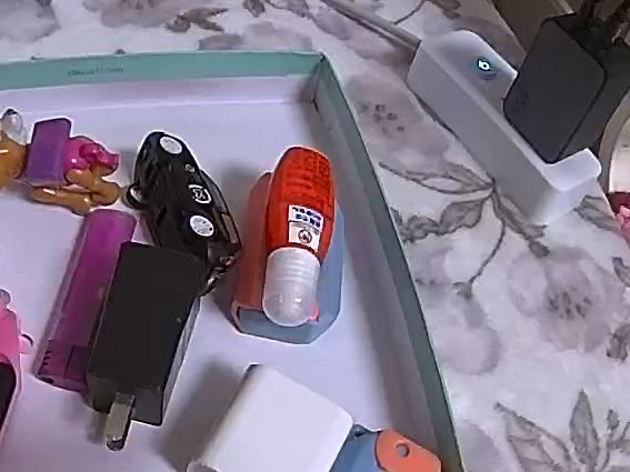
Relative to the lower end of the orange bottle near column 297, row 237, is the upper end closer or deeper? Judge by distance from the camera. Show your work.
Ends: upper column 306, row 147; lower column 285, row 326
Axis, lower to upper (right, down, forward): [0.09, -0.82, 0.56]
Result: deeper
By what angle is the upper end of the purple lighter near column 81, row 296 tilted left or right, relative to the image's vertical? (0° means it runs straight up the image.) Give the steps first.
Ends: upper column 107, row 205; lower column 55, row 386
Result: 16 deg right
